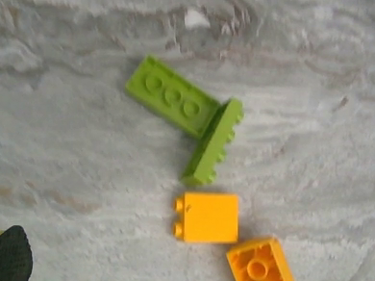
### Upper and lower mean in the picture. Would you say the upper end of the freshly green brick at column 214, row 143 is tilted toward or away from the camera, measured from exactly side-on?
away

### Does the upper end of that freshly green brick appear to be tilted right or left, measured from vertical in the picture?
right

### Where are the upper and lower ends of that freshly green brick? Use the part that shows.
column 237, row 99 and column 191, row 187

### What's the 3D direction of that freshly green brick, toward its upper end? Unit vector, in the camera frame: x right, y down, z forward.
[0.47, -0.84, 0.27]

